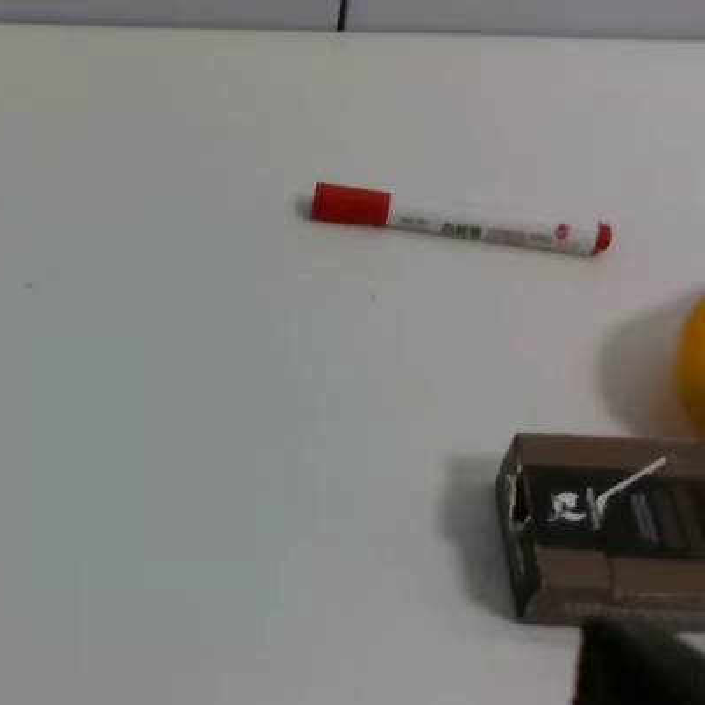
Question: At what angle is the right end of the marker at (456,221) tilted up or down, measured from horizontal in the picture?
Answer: 8° down.

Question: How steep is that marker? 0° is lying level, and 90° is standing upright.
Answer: 0°.

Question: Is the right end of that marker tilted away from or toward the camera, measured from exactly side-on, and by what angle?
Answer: 7° away.

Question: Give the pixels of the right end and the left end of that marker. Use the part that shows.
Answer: (610,243) and (313,200)

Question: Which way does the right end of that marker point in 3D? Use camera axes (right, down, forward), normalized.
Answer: x=0.98, y=0.17, z=0.06

